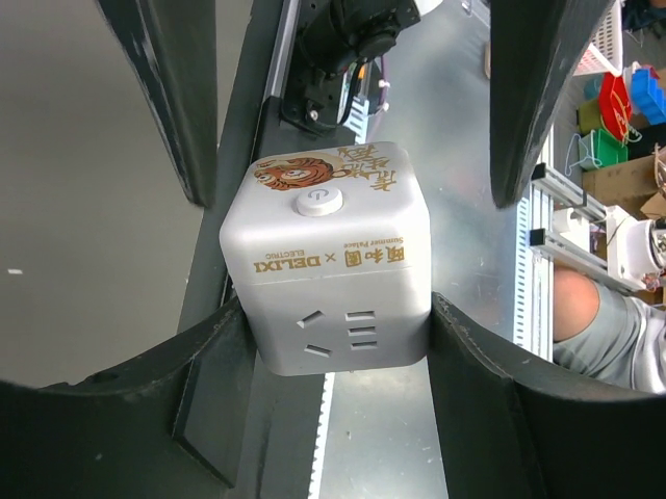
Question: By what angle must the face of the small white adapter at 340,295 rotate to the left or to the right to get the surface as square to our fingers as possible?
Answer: 0 deg

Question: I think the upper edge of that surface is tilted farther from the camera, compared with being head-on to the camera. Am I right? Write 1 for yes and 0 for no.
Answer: 0

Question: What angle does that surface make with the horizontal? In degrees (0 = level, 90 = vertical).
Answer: 56 deg

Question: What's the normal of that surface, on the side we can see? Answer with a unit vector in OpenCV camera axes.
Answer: [-0.03, 0.58, -0.81]

